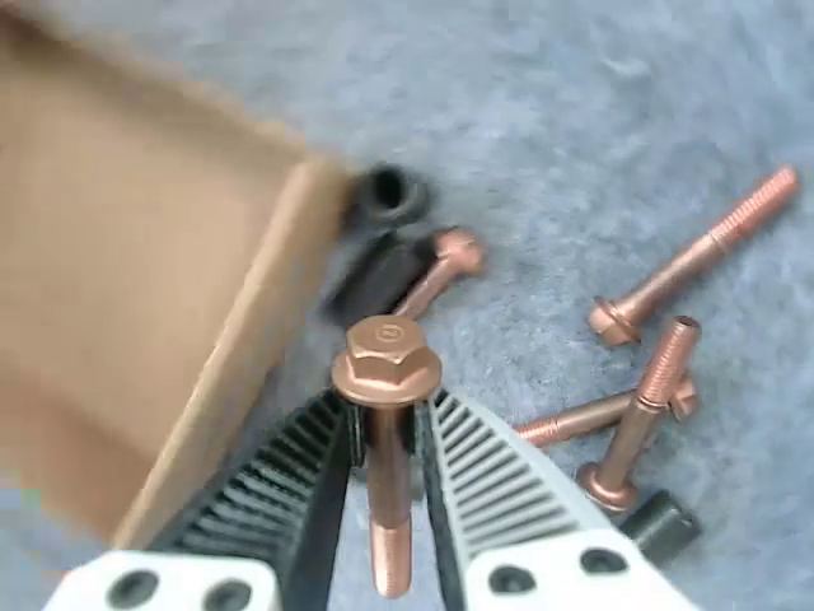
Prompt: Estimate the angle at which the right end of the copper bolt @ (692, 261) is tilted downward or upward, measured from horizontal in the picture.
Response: 39 deg up

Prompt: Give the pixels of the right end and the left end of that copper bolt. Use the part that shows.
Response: (799, 175) and (598, 335)

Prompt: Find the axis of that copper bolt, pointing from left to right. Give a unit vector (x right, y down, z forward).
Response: x=0.74, y=-0.65, z=-0.17

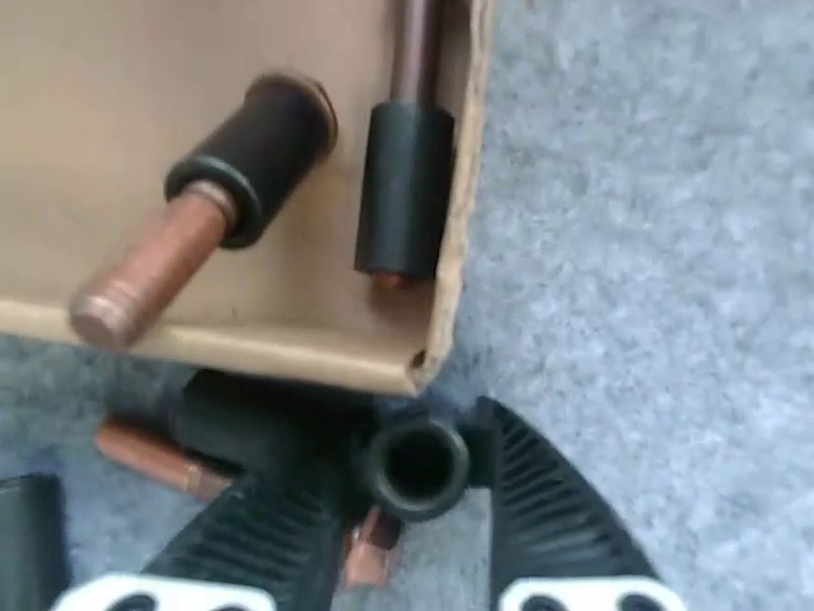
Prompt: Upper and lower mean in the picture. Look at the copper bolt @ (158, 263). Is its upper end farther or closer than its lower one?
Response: farther

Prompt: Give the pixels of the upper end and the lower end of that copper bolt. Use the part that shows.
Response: (221, 188) and (90, 344)

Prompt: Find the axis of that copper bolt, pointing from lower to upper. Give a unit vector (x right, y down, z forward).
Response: x=0.26, y=-0.71, z=0.66

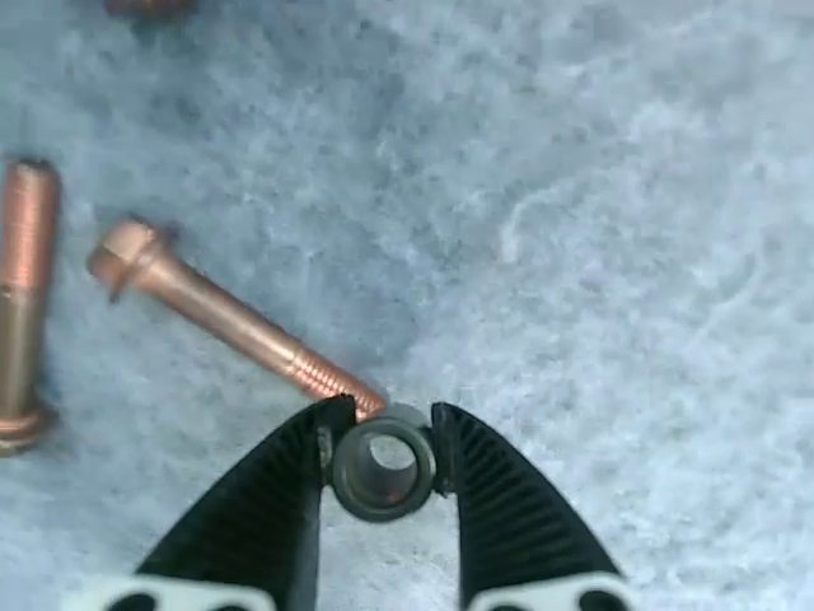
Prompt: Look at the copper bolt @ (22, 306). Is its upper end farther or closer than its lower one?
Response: closer

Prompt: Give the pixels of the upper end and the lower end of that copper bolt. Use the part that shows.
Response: (30, 159) and (16, 454)

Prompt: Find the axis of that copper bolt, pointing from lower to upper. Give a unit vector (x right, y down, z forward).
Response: x=0.31, y=-0.86, z=-0.40

